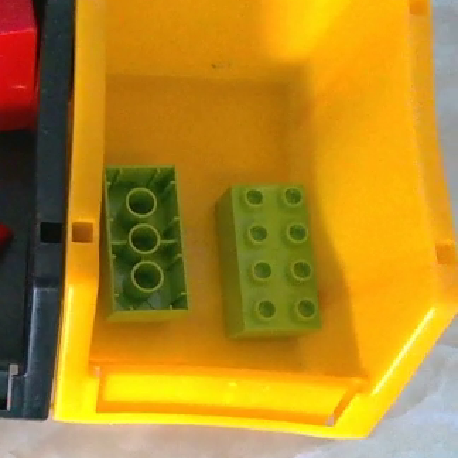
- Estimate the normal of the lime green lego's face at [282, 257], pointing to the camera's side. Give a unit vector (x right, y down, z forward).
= x=0.28, y=-0.34, z=-0.90
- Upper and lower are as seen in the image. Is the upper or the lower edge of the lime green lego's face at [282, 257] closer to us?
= the lower edge
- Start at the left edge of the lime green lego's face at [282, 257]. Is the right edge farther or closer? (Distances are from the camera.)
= farther
